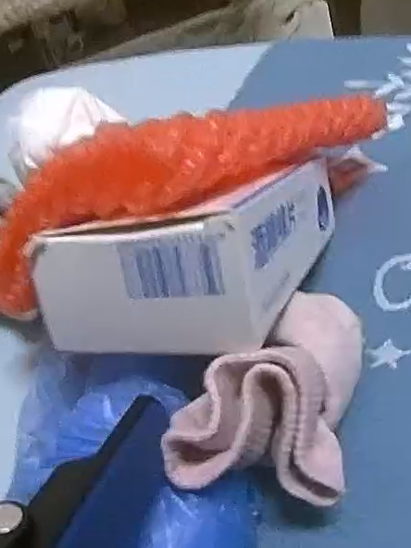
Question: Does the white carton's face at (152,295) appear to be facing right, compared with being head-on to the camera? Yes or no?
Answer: No.

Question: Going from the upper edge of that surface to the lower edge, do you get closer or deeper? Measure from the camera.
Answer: Deeper.

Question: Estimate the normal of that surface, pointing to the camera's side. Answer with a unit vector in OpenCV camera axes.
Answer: (-0.37, 0.30, -0.88)

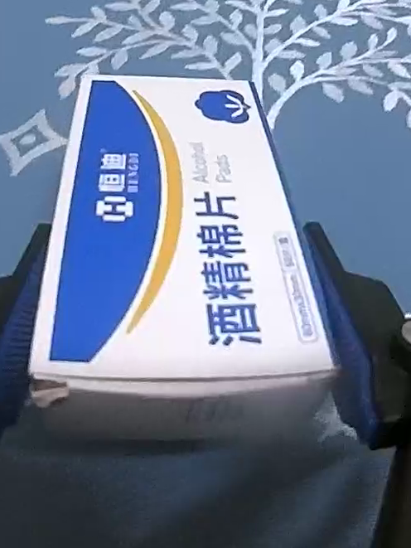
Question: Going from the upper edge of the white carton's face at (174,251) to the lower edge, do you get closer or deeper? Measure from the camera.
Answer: Closer.

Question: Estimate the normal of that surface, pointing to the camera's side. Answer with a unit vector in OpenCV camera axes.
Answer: (0.12, -0.61, -0.78)

